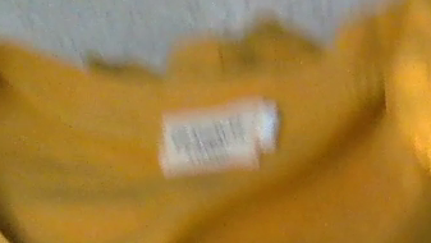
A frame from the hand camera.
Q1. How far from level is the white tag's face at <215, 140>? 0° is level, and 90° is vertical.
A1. 7 degrees

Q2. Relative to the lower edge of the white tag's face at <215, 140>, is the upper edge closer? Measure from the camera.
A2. no

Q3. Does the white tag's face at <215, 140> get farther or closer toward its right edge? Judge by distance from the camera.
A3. closer

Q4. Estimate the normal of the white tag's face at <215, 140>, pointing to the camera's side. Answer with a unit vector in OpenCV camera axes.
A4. (-0.65, -0.45, -0.60)

